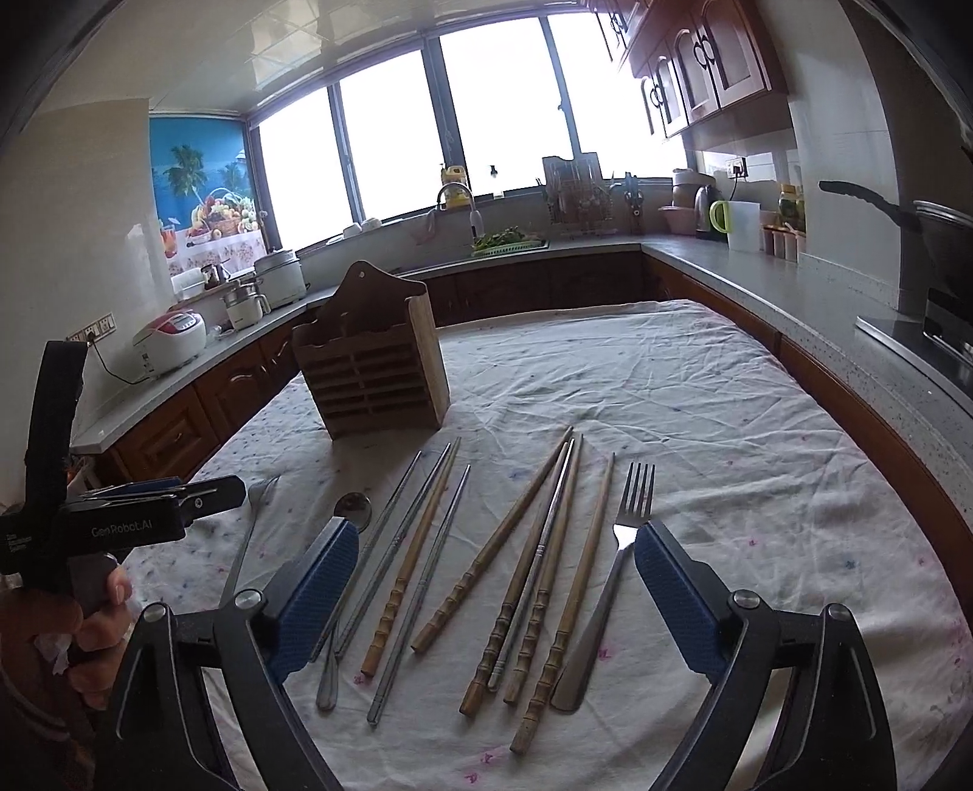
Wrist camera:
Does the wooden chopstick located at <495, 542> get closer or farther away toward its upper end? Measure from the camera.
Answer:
farther away
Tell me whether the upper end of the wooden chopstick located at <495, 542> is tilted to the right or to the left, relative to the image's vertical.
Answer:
right
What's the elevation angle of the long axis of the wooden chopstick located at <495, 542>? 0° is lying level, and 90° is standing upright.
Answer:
2°
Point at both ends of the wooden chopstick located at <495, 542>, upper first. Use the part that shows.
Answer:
<571, 428> and <415, 651>
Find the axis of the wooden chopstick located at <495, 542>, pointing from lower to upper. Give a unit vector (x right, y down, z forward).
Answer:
(0.50, -0.45, 0.74)
